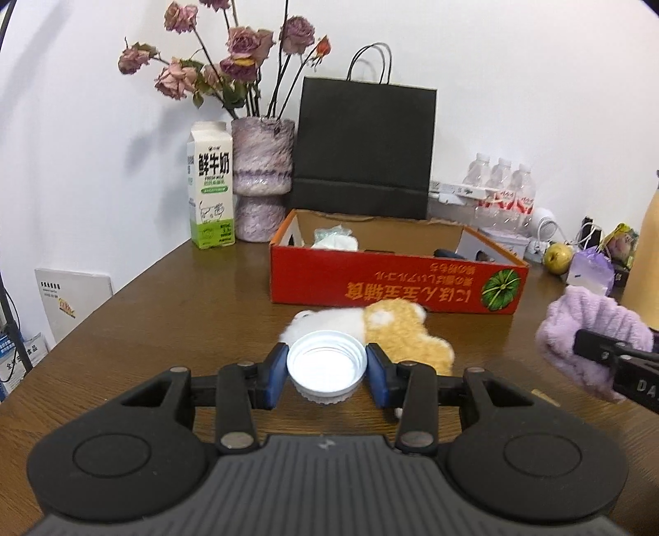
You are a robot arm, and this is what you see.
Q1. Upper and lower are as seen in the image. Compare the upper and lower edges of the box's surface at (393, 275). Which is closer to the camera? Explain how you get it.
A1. Normal (right, down, forward): (0.00, 0.40, -0.92)
Result: the upper edge

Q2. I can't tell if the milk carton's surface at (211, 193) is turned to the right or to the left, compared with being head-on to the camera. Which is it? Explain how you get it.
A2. Normal (right, down, forward): (0.59, 0.31, -0.74)
Result: to the right

